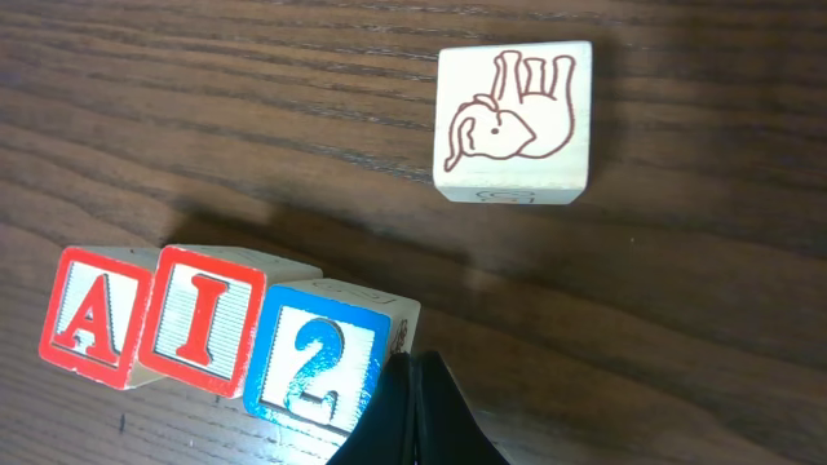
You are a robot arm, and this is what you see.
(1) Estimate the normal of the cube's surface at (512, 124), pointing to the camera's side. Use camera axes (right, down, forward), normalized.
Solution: x=-0.24, y=-0.05, z=-0.97
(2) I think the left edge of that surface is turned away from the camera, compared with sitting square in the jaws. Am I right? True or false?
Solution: true
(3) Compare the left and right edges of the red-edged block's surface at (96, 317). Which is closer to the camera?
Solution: the right edge
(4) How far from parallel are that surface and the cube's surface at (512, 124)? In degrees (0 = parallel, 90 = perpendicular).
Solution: 3 degrees
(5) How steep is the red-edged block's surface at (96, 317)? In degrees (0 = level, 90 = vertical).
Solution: 2 degrees
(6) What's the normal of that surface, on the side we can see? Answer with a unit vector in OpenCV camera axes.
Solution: x=-0.22, y=-0.11, z=-0.97
